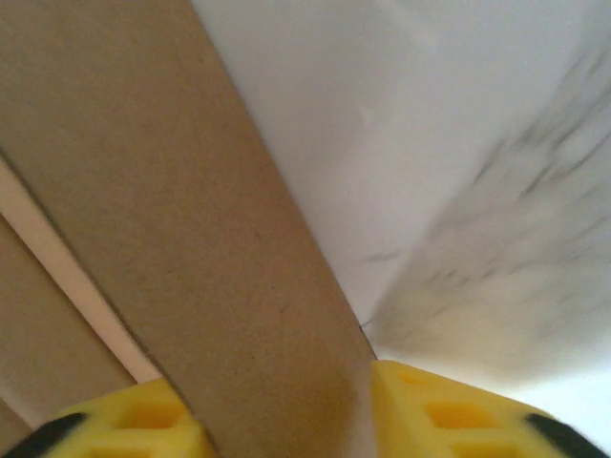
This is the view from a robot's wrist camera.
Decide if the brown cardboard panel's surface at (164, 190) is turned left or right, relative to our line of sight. Right
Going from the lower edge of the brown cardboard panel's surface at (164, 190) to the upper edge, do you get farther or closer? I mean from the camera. Farther
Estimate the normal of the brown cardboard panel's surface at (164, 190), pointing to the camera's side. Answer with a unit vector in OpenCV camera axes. [0.84, -0.14, -0.53]
